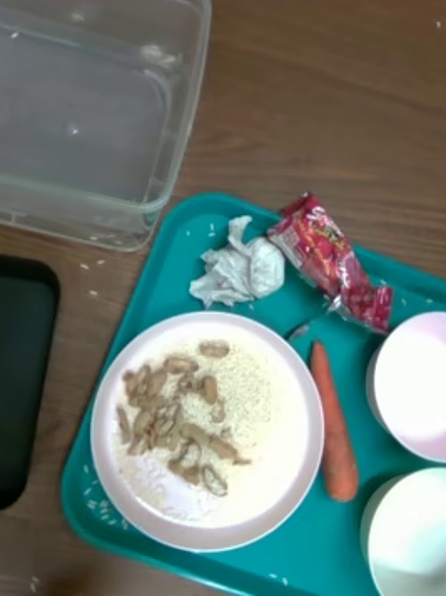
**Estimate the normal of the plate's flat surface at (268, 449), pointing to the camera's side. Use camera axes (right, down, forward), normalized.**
x=0.13, y=-0.13, z=-0.98

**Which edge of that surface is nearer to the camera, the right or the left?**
the left edge

